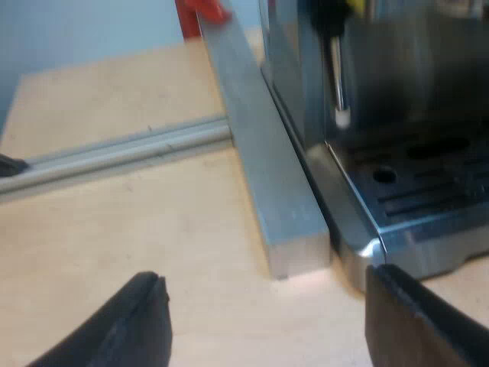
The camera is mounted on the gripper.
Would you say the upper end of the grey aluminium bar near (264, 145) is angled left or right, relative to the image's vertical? Left
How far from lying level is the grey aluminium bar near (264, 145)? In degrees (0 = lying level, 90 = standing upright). 1°
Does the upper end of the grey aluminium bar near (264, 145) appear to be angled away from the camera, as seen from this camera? Yes
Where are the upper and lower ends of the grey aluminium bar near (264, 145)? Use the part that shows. (216, 11) and (309, 271)
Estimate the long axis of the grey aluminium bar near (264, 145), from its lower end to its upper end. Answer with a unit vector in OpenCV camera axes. (-0.19, -0.66, 0.73)
